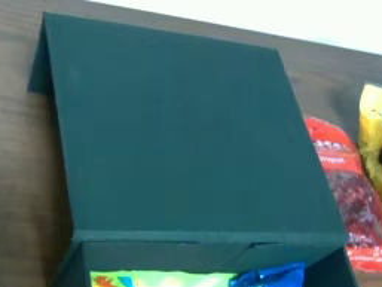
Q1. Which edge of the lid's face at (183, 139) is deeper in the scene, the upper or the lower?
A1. the upper edge

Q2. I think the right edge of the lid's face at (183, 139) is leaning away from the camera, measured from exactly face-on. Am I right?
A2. yes

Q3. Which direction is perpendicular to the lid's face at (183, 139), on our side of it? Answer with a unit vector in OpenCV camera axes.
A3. (0.43, -0.59, -0.68)

